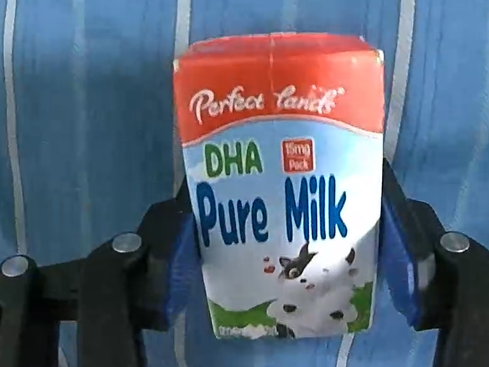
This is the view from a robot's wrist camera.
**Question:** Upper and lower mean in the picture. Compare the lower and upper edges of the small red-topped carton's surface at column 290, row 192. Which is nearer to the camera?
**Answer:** the upper edge

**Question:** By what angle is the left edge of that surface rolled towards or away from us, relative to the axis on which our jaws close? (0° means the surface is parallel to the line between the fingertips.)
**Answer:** 0 degrees

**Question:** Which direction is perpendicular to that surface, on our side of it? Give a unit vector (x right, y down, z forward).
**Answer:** x=-0.09, y=0.35, z=-0.93

